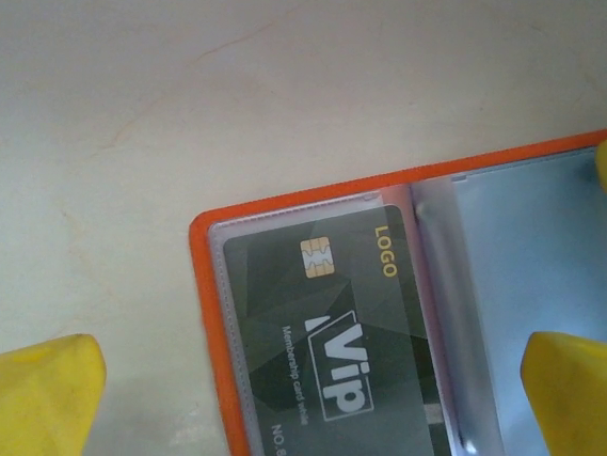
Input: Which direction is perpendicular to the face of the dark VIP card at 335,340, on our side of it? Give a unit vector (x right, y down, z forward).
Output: [0.05, -0.03, -1.00]
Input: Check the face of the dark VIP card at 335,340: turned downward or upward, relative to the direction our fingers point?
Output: Upward
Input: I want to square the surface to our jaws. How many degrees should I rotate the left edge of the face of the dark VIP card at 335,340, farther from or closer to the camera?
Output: Turn it 4° farther from the camera
